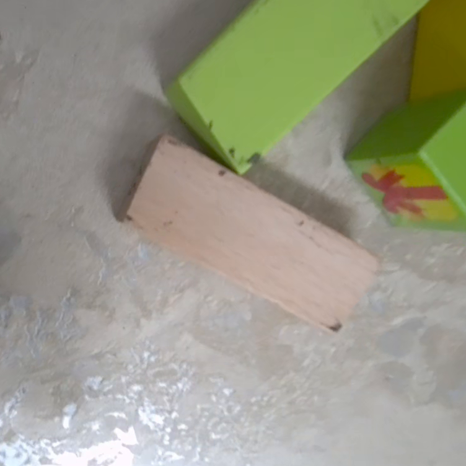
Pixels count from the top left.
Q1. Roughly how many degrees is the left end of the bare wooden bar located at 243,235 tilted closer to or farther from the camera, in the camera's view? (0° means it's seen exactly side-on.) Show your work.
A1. Ends: left 139,178; right 361,300
Axis, right to left (right, down, forward): [-0.81, -0.46, -0.36]
Result: 24° closer to the camera

